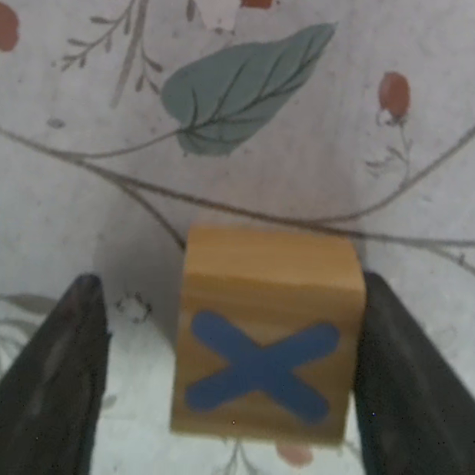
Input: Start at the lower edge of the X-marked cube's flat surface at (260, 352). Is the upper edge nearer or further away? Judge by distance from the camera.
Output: Nearer.
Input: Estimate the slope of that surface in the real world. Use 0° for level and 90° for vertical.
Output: 2 degrees.
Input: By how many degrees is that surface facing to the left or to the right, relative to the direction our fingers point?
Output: 2 degrees left.
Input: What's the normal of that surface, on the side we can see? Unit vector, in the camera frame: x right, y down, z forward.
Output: (-0.01, 0.50, -0.86)
